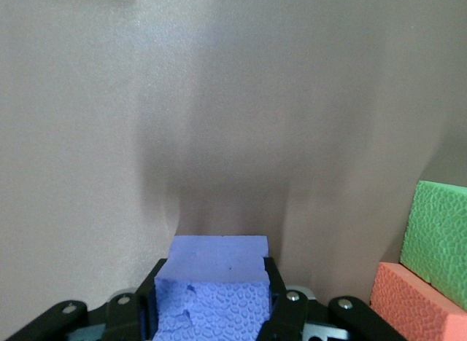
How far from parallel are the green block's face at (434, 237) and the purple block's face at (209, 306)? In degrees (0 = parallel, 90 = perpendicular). 83 degrees
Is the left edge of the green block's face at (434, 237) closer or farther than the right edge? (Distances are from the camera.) farther
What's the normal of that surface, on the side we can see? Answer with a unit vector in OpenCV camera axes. x=-0.98, y=-0.16, z=-0.08
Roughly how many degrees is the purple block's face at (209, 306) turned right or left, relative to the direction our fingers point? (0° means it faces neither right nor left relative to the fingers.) 2 degrees left
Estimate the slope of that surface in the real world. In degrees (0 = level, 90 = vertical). 14 degrees
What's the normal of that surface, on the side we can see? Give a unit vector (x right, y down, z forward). x=-0.03, y=-0.05, z=-1.00
